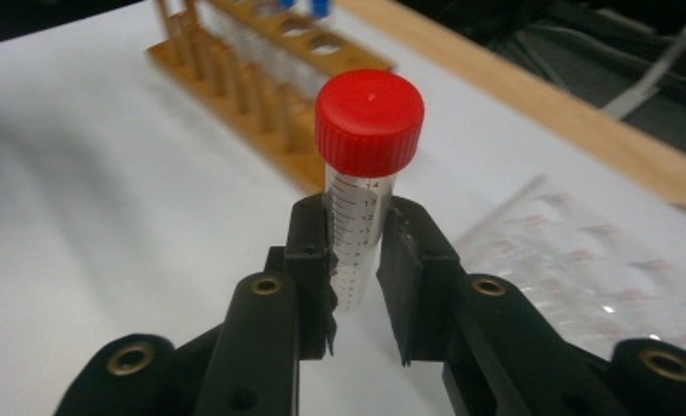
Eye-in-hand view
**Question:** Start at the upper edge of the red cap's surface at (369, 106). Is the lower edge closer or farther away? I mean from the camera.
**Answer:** closer

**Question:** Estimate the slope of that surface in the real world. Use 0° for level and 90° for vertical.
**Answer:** 3 degrees

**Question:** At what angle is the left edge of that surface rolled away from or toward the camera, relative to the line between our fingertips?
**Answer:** 0 degrees

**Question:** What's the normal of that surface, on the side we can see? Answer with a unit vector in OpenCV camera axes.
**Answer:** x=0.06, y=-0.55, z=-0.83

